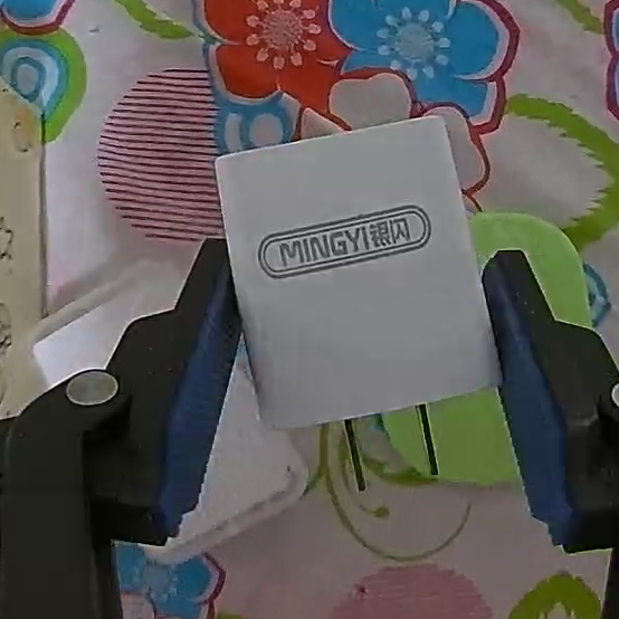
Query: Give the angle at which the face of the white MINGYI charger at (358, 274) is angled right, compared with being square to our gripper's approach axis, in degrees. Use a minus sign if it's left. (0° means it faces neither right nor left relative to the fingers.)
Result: 1
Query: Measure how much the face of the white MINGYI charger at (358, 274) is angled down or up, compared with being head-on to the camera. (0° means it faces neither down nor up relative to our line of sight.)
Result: 1° down
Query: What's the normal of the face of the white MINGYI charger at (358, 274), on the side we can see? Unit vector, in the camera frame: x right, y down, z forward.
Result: (-0.04, 0.08, -1.00)
